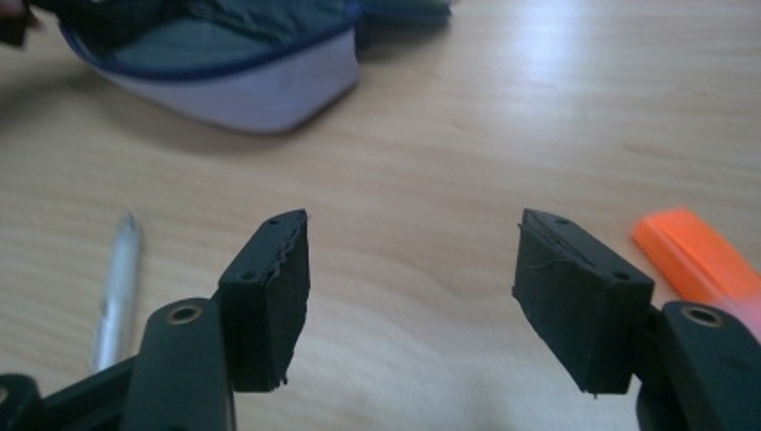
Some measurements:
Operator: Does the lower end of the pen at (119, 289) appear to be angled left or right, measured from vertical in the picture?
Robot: left
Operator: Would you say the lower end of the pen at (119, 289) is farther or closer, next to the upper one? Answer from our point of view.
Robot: closer
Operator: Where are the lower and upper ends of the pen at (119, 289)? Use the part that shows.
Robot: (107, 371) and (131, 213)
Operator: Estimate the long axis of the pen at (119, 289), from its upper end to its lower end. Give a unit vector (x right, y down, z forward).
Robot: x=0.29, y=0.73, z=-0.62
